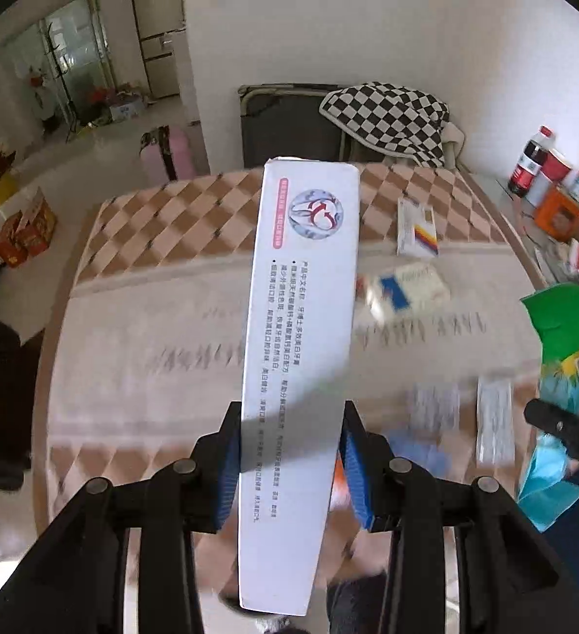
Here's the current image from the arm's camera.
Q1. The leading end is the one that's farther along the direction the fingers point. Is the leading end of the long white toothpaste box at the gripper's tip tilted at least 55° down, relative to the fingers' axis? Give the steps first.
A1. Ends: upper column 313, row 159; lower column 269, row 615
Axis, lower to upper (right, down, forward): (0.09, -0.99, 0.07)
Fingers: (-0.01, -0.22, 0.98)
Result: no

